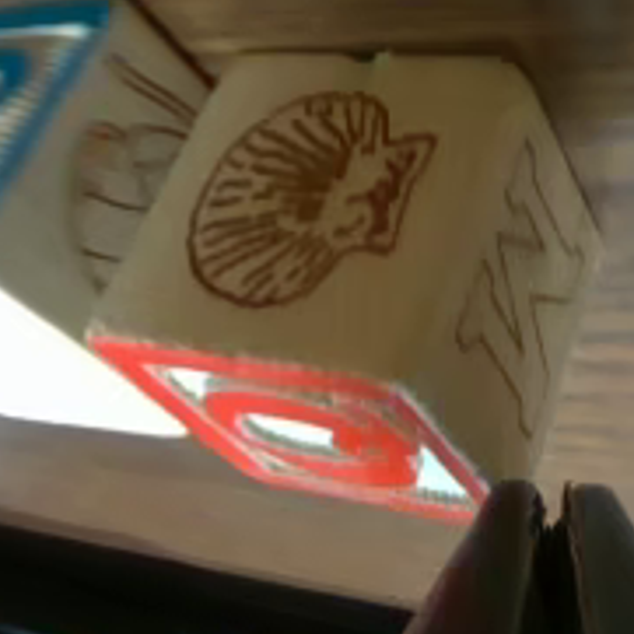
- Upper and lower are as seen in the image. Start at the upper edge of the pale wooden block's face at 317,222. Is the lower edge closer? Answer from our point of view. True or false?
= True.
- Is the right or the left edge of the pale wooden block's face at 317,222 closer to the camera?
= The right edge.
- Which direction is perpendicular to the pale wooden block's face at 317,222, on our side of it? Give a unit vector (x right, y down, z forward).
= [-0.38, -0.52, -0.77]
